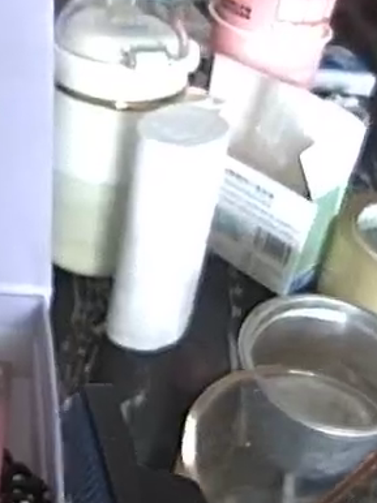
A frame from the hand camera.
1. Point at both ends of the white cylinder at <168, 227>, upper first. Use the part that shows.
<189, 100> and <144, 353>
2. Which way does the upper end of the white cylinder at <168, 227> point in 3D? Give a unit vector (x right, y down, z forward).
(0.16, -0.81, -0.56)
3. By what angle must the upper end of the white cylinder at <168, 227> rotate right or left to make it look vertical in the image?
turn it 10° left
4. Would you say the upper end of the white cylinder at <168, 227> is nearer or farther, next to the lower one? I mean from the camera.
nearer
